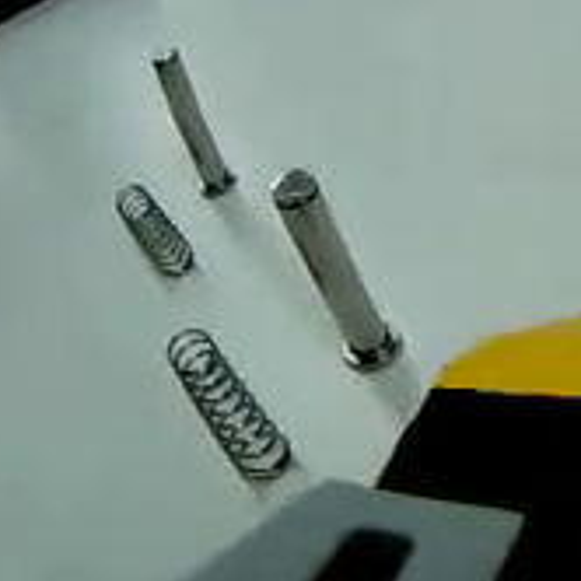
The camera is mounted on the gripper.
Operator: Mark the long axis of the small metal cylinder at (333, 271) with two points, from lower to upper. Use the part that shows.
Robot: (383, 367) and (288, 172)
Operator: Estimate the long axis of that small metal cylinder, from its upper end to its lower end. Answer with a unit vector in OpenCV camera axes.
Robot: x=0.35, y=0.69, z=0.63
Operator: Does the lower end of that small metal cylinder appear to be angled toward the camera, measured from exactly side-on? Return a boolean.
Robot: false
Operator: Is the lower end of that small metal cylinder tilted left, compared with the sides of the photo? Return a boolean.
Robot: false
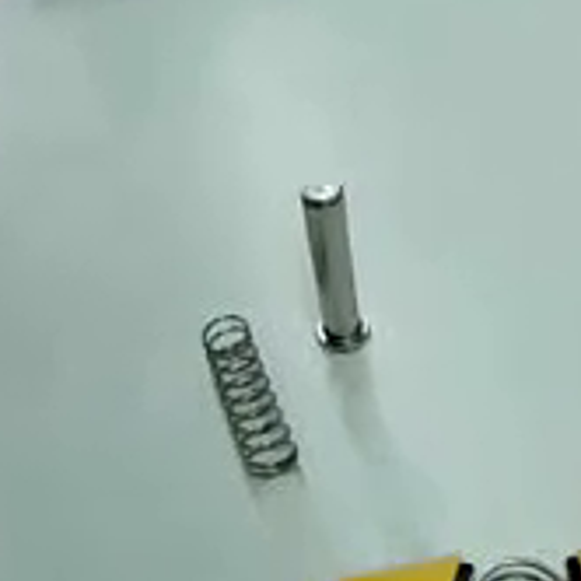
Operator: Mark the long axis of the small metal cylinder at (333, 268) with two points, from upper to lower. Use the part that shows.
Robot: (321, 185) and (347, 350)
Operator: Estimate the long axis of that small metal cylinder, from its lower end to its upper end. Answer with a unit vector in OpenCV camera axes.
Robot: x=-0.15, y=-0.70, z=-0.70
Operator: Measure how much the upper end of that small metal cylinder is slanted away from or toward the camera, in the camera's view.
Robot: 44° toward the camera
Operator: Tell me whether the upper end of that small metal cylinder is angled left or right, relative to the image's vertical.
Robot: left
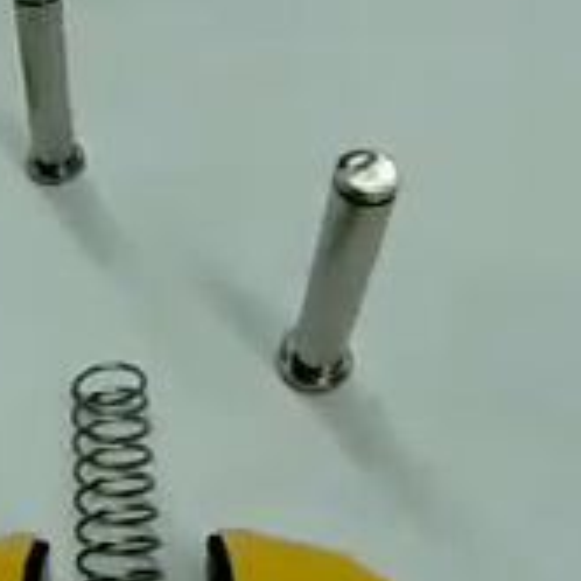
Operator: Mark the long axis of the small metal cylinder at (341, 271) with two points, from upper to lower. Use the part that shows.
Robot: (373, 151) and (306, 391)
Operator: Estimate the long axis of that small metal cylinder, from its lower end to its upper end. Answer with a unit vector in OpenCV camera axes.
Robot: x=0.13, y=-0.63, z=-0.77
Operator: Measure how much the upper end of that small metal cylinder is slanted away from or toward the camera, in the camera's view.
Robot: 50° toward the camera
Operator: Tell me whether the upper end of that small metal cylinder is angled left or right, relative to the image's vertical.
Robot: right
